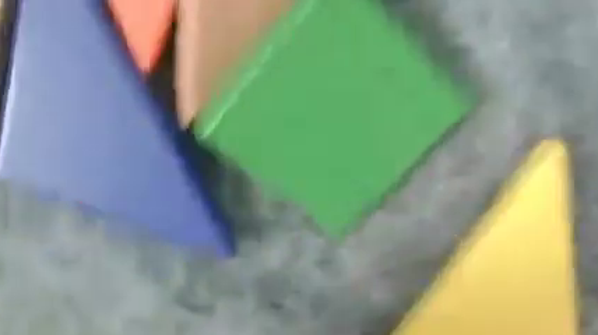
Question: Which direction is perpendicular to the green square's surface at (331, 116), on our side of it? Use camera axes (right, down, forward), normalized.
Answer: [0.16, 0.38, -0.91]

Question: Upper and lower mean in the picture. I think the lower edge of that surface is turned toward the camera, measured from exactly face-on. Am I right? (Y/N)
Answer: N

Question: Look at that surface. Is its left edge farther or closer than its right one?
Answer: Closer.

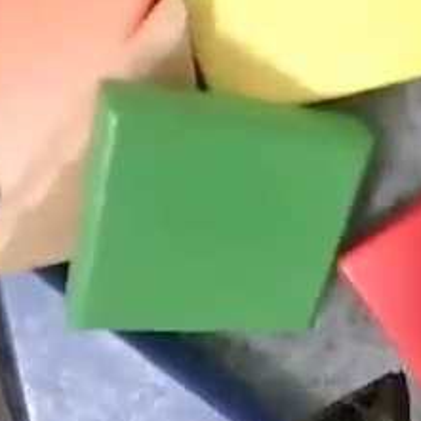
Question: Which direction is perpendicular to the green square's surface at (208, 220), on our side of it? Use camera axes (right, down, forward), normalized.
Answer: [0.18, 0.49, -0.85]

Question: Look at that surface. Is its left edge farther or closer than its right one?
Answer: Closer.

